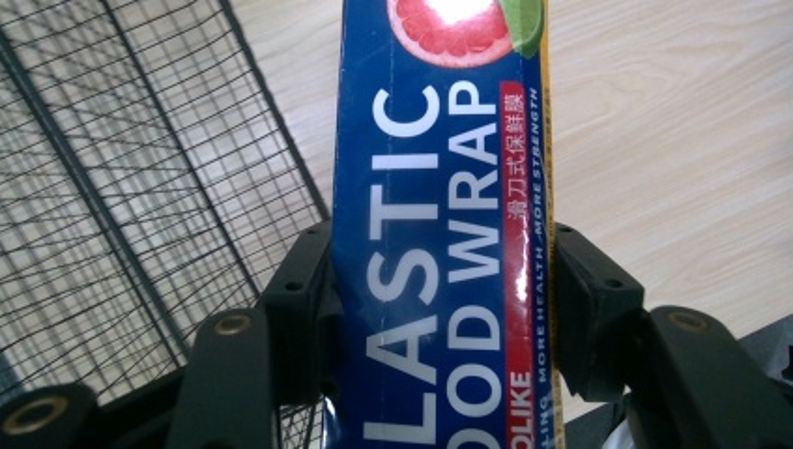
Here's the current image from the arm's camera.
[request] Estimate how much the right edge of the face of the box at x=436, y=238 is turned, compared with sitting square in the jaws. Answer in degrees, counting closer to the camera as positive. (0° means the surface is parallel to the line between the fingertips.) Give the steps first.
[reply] Normal (right, down, forward): (-0.14, -0.13, -0.98)
Line between the fingertips: (1.00, 0.01, 0.00)
Result: 8
